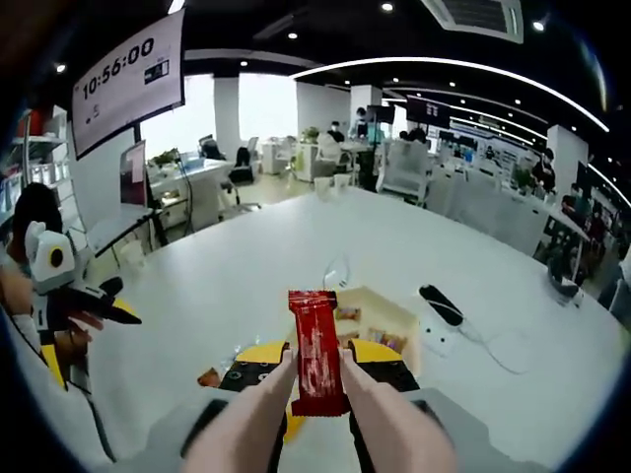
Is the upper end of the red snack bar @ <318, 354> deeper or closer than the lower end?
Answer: deeper
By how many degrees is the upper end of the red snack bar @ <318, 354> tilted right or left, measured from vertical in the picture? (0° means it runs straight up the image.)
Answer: left by 4°
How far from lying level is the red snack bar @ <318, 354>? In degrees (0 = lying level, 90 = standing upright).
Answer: 0°
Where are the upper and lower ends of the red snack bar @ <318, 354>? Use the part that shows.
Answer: <314, 289> and <322, 417>
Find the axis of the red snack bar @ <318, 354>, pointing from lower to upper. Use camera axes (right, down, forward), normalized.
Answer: (-0.04, -0.49, 0.87)
